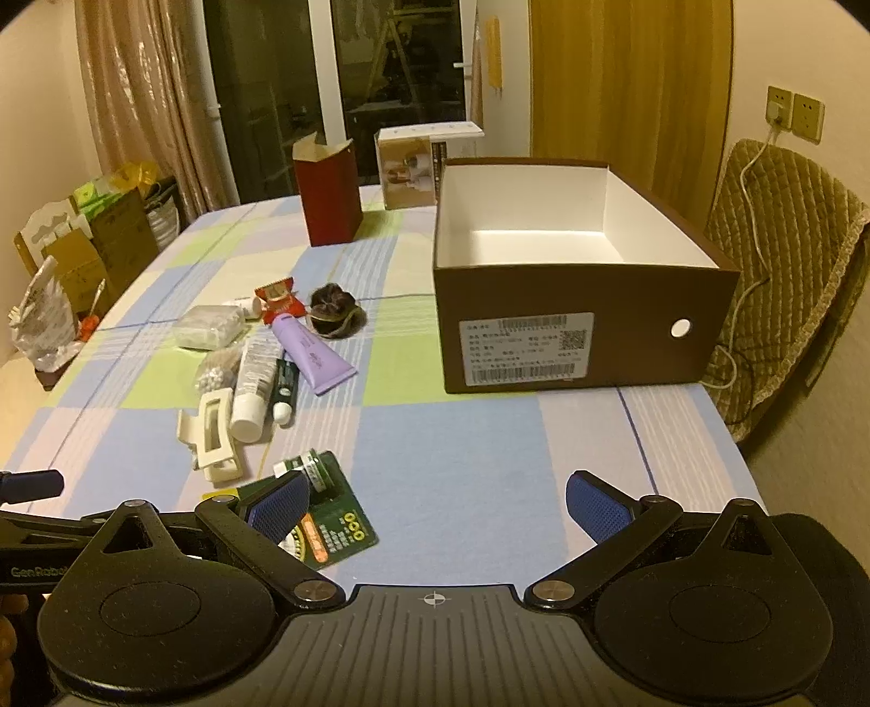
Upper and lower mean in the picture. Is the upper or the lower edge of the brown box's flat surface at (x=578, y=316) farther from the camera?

The lower edge

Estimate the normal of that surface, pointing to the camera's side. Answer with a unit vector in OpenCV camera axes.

[-0.03, 0.62, -0.78]

